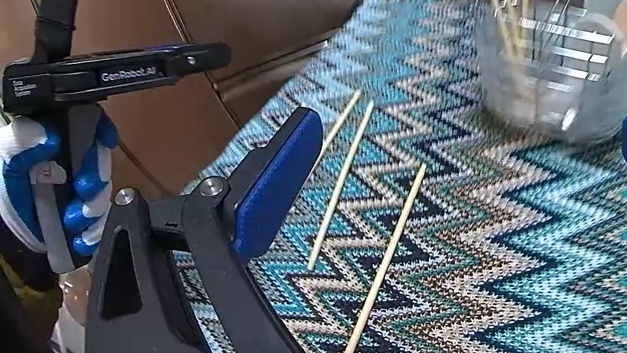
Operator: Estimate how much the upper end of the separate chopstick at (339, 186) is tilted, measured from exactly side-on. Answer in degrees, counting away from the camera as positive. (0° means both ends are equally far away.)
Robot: 23
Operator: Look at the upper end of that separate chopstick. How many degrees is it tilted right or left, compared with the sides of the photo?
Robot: Right by 21 deg
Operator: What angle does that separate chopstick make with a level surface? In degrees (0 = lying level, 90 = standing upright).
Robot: 0 deg
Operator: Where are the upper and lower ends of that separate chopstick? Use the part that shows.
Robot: (372, 101) and (309, 270)
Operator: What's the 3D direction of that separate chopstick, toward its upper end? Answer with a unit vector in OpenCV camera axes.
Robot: (0.39, -0.85, 0.36)
